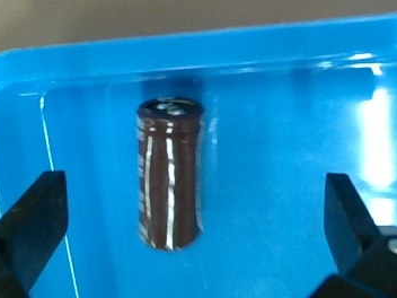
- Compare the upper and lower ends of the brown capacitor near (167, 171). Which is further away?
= lower
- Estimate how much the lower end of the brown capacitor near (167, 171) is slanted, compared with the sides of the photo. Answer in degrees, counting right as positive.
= 1
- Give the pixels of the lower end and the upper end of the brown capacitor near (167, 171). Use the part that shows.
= (168, 250) and (166, 99)
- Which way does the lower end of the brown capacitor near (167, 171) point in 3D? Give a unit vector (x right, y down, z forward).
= [0.01, 0.92, 0.39]
